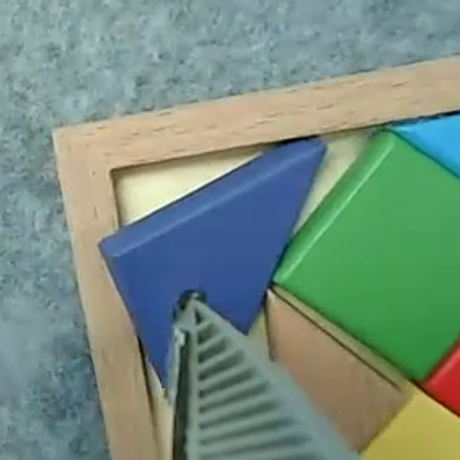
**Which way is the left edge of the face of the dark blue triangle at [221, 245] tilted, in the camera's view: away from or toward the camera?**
toward

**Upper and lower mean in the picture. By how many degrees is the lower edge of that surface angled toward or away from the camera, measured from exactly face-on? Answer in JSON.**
{"direction": "away", "degrees": 14}

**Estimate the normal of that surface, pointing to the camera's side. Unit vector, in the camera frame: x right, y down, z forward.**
[0.32, 0.21, -0.92]

